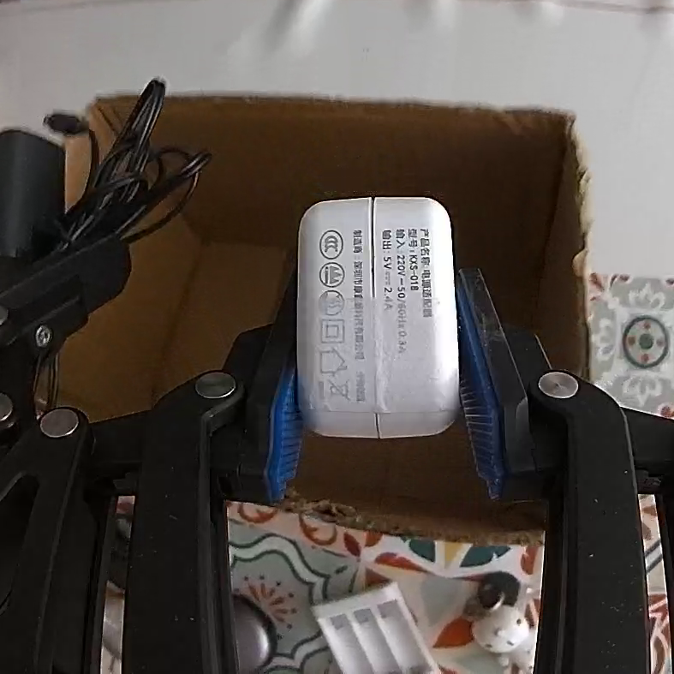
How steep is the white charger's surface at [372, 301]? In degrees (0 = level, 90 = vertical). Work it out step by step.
Normal (right, down, forward): [-0.06, -0.06, -1.00]
Up: [-0.24, -0.29, -0.93]
Result: 17 degrees
